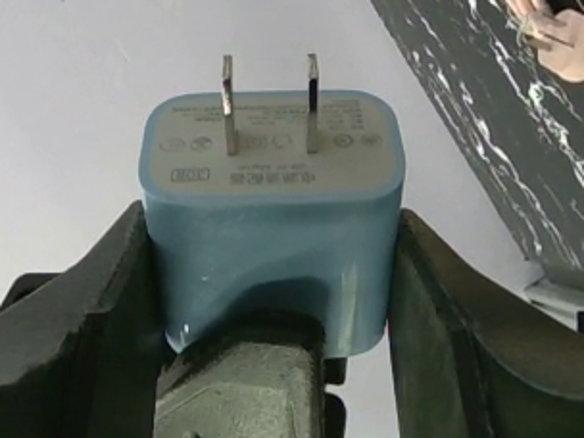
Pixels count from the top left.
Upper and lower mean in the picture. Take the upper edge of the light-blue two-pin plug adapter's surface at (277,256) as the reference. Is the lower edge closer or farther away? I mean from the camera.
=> farther away
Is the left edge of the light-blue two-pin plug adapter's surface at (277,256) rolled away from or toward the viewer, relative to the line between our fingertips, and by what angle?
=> 1° toward the viewer
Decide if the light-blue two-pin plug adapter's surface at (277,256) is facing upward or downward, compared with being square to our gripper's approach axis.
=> upward
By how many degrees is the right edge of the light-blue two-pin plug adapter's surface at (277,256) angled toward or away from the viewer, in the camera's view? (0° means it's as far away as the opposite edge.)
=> 1° away from the viewer
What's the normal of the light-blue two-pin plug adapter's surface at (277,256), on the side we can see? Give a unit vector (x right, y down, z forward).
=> (0.03, 0.68, -0.73)
